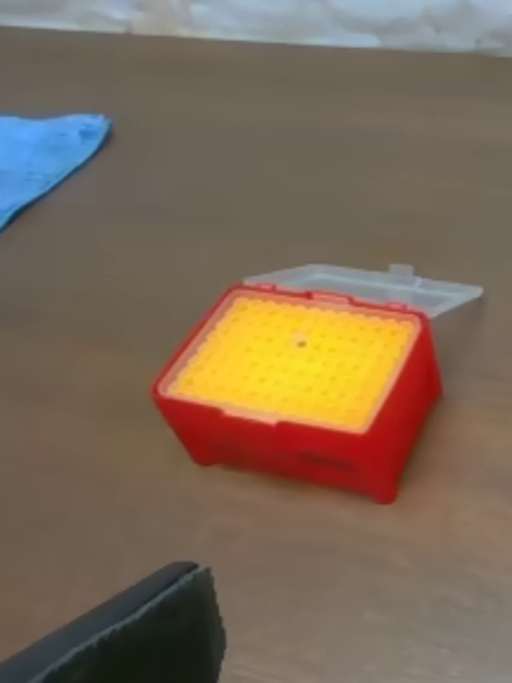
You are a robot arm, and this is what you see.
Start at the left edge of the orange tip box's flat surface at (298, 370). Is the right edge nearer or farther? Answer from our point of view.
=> nearer
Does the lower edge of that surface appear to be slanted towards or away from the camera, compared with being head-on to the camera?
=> towards
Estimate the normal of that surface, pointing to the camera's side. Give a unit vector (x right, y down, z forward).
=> x=-0.28, y=-0.70, z=-0.66
